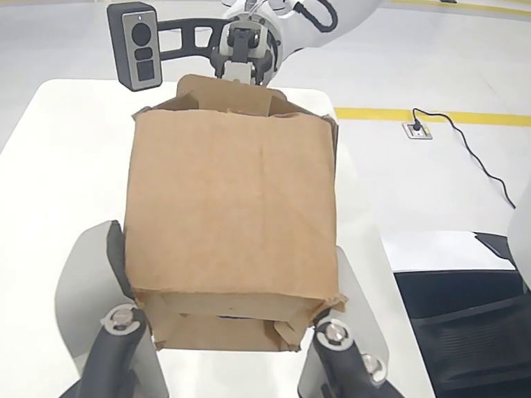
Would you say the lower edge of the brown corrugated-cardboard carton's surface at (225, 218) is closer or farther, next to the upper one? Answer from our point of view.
closer
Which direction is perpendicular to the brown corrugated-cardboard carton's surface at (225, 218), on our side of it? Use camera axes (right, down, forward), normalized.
(0.10, -0.43, -0.90)
